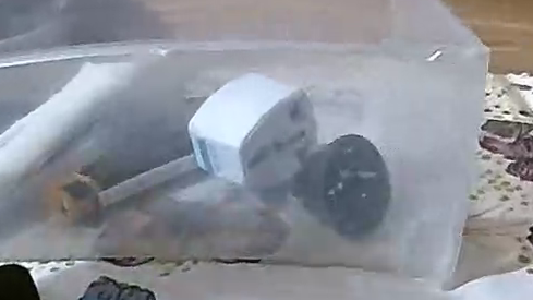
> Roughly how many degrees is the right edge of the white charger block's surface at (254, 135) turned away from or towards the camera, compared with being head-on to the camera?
5° towards the camera
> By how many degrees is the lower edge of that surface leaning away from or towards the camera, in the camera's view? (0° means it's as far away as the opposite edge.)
26° away from the camera
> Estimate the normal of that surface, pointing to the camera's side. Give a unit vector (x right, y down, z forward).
(-0.07, 0.45, -0.89)
